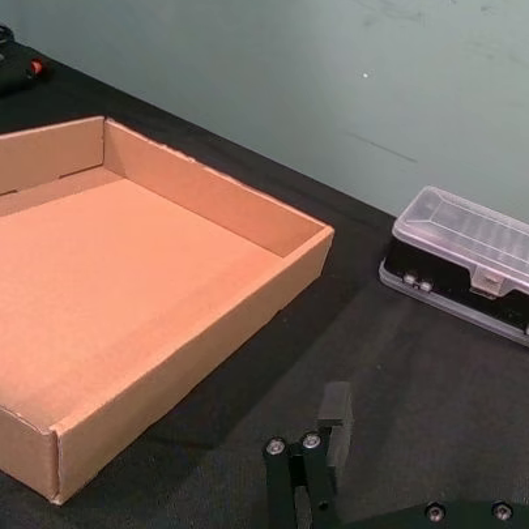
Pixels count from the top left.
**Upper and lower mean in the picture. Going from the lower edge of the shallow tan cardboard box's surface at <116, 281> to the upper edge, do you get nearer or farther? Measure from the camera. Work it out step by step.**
Normal (right, down, forward): (0.16, -0.80, -0.58)
Result: Farther

